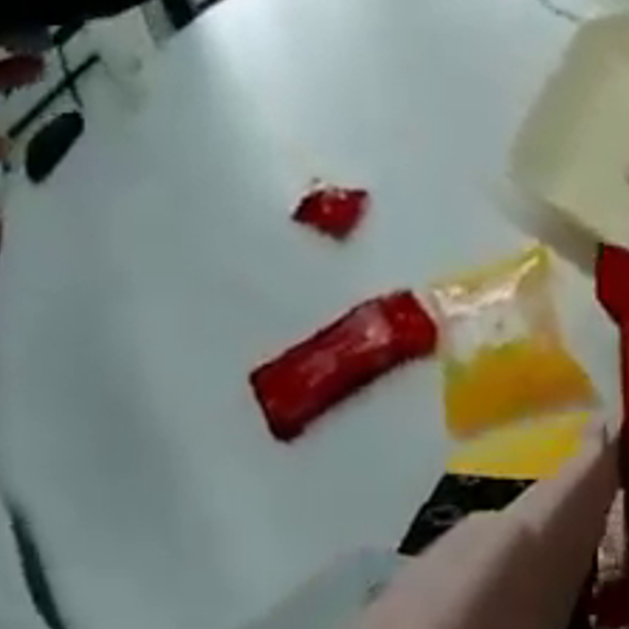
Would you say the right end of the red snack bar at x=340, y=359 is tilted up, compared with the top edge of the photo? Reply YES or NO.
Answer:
YES
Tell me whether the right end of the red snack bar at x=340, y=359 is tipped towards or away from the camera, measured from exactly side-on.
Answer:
towards
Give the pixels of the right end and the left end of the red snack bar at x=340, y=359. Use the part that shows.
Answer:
x=424, y=308 and x=257, y=410
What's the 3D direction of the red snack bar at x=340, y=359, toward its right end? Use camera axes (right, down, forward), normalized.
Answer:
[0.84, -0.50, -0.22]
